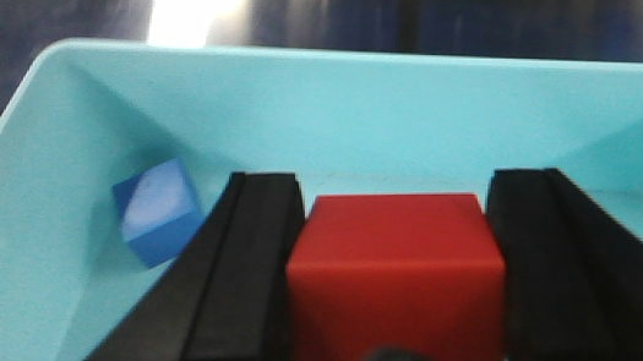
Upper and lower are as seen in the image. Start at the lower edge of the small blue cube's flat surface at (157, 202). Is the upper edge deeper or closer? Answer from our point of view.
deeper

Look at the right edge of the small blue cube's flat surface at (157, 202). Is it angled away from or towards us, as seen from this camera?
towards us

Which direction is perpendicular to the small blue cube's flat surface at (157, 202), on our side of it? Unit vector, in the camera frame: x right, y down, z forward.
x=-0.07, y=-0.43, z=-0.90

